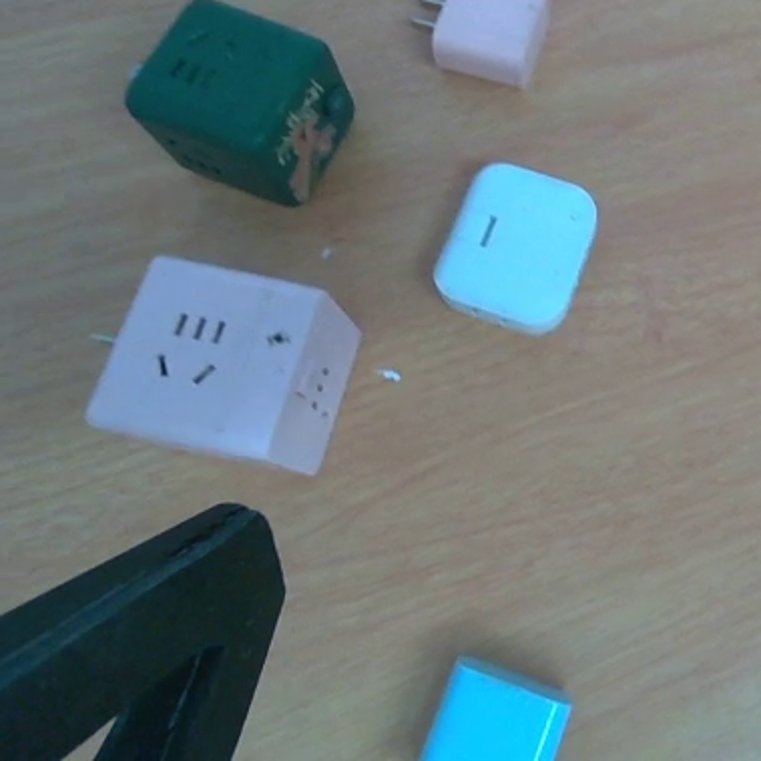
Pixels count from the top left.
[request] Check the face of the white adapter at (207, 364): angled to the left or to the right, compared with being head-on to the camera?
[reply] left
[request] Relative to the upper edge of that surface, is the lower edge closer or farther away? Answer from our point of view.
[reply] closer
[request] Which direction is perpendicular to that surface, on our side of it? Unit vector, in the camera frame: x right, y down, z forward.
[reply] [-0.21, -0.21, -0.95]
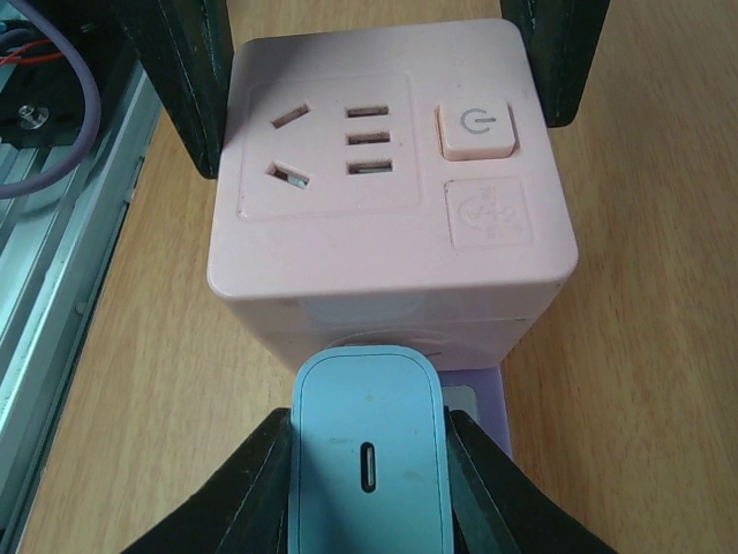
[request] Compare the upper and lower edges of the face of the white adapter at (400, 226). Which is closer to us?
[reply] lower
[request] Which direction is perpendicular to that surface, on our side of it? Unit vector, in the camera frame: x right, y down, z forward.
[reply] [-0.05, -0.40, -0.92]
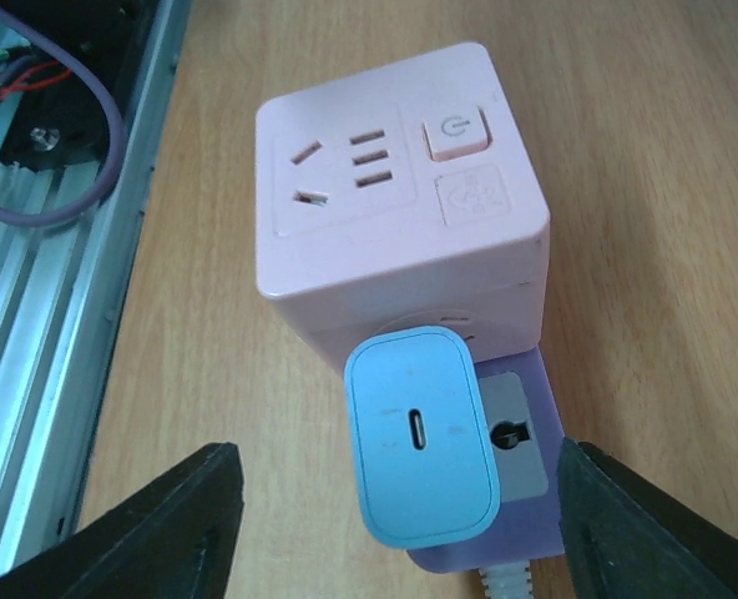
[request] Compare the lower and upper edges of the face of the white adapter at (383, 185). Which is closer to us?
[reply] lower
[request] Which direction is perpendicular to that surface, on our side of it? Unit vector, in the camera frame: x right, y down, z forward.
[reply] [-0.26, -0.43, -0.86]
